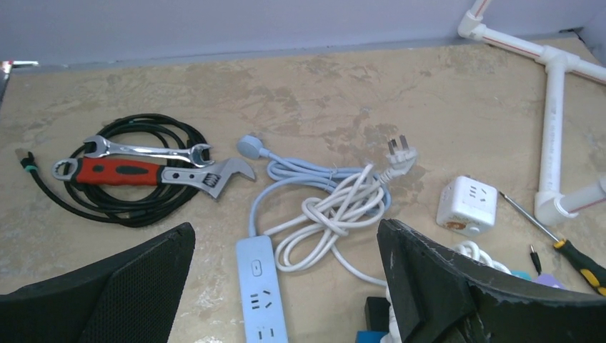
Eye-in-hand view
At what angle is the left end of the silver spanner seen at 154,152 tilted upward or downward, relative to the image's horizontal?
5 degrees up
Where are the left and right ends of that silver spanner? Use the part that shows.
83,145 and 214,157
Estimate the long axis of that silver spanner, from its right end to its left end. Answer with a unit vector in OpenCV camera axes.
(-0.99, -0.09, -0.13)
